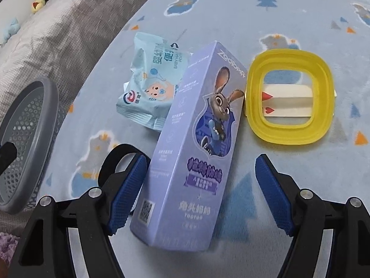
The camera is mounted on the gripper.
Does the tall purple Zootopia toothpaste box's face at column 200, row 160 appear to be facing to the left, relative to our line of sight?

Nope

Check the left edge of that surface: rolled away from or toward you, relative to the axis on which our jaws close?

Toward me

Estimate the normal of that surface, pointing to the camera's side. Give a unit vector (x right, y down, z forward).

x=0.58, y=-0.07, z=-0.81

